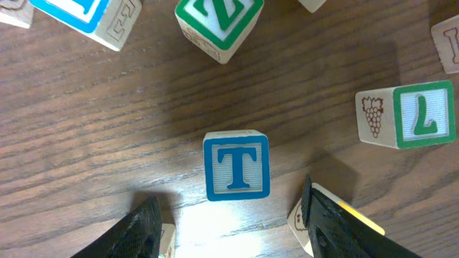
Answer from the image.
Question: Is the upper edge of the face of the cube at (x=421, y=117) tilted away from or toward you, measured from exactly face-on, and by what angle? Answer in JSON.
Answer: {"direction": "toward", "degrees": 2}

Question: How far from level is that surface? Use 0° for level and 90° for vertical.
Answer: 1°

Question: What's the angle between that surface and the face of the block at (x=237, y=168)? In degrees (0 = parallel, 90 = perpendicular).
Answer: 1°

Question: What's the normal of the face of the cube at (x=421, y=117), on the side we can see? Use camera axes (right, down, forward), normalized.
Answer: [0.04, 0.06, -1.00]

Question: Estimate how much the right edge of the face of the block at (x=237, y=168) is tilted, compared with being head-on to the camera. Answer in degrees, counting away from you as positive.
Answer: 5

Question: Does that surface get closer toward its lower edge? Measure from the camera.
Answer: nope

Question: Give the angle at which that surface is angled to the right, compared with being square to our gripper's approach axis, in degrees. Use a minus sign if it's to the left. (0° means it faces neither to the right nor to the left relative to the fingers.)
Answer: 3

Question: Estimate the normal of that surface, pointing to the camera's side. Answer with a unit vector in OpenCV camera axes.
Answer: [0.06, 0.07, -1.00]

